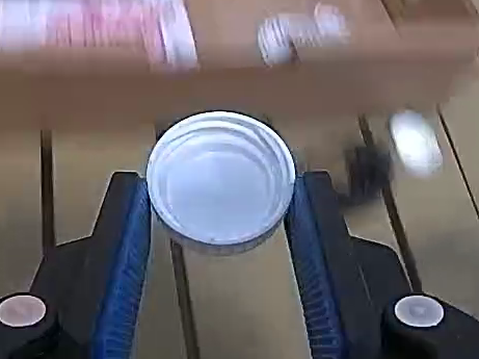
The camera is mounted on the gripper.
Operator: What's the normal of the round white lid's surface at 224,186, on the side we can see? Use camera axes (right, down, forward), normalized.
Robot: (0.03, -0.26, -0.97)
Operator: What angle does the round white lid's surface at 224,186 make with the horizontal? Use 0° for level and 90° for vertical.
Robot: 20°.
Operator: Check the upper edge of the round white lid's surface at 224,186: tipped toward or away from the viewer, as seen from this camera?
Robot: Away.
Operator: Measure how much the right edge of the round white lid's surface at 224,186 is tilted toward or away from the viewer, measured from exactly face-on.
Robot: Away by 1°.
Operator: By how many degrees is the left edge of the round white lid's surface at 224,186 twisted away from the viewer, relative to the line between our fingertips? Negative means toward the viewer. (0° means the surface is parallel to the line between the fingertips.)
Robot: 1
